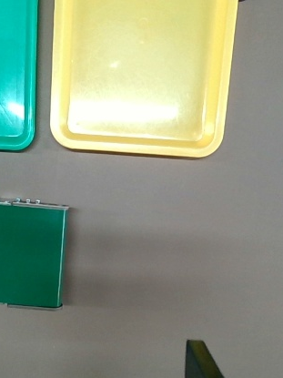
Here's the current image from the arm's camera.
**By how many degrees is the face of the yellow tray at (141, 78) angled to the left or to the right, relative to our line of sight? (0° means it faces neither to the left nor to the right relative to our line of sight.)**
5 deg to the right

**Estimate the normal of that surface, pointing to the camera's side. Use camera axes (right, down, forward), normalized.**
[0.09, 0.08, -0.99]

